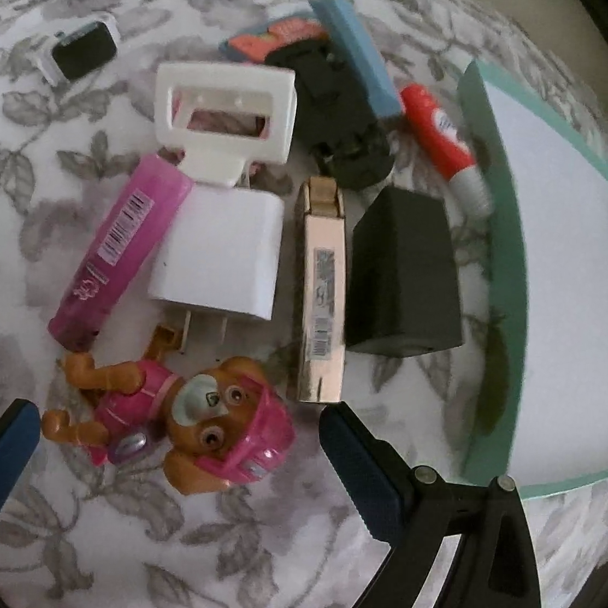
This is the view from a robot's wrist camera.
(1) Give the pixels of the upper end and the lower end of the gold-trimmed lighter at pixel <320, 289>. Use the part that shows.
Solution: <317, 176> and <313, 402>
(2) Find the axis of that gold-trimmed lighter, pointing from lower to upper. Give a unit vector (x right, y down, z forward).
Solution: [0.04, -0.99, 0.14]
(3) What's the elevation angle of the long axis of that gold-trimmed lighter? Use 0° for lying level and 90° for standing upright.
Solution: 3 degrees
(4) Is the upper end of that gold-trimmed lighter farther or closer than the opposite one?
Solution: farther
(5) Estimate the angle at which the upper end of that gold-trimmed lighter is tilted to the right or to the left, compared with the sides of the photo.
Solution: right by 1 degree
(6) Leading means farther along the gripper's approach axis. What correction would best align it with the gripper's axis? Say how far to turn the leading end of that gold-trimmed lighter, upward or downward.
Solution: turn it down by 68 degrees
